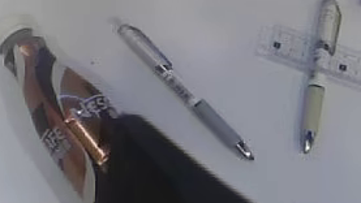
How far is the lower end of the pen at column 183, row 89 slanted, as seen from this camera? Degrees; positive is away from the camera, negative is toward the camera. -7
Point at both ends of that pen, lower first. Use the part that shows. column 251, row 161 and column 121, row 24
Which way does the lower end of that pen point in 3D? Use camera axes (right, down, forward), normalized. x=0.66, y=0.75, z=-0.11
